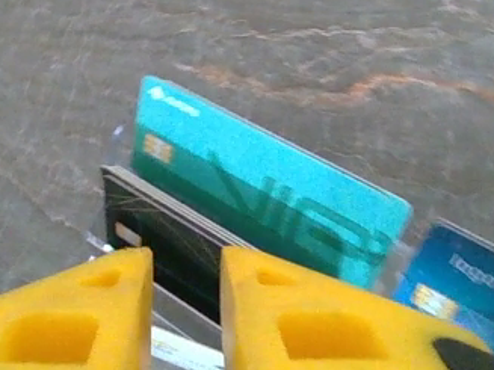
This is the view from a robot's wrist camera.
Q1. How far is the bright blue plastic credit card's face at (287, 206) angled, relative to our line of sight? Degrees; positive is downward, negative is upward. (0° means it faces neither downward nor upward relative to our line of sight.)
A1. 23

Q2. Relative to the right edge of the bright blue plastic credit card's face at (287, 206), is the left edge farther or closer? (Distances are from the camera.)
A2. Farther.

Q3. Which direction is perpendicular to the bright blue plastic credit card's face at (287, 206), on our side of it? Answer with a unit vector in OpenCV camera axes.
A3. [-0.42, 0.33, -0.85]

